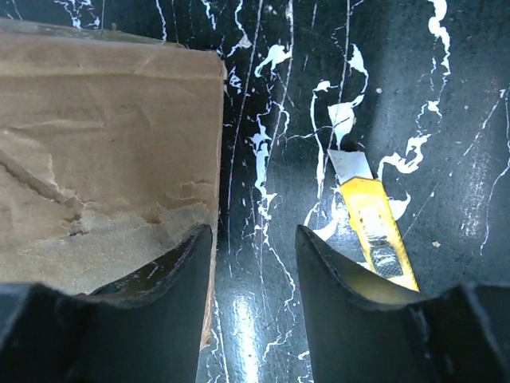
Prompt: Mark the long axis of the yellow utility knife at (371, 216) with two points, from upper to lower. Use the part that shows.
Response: (342, 144) and (403, 295)

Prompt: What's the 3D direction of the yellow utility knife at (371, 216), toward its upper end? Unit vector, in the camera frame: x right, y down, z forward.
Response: (-0.43, -0.87, -0.23)

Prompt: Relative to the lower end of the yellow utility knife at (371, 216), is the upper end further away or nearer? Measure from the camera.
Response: Nearer.

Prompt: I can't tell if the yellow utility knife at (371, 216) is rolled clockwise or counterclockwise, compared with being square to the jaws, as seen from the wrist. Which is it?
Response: Counterclockwise.

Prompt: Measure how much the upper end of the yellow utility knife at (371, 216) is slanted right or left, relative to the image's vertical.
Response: 22° left.

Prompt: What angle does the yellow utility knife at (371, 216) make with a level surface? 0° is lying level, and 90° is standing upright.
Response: 1°.

